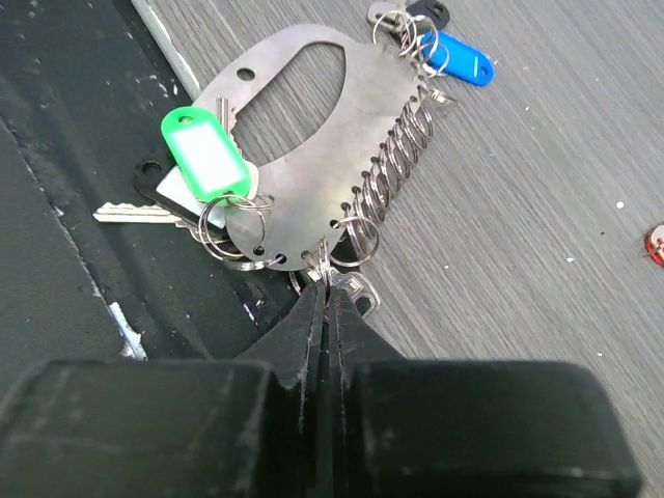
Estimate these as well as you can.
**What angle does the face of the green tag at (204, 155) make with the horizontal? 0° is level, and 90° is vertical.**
10 deg.

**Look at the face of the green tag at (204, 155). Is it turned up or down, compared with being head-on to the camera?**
Up.

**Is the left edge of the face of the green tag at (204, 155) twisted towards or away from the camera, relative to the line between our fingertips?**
Towards the camera.

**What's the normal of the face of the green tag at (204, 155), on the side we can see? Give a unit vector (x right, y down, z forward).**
(0.16, -0.42, -0.89)

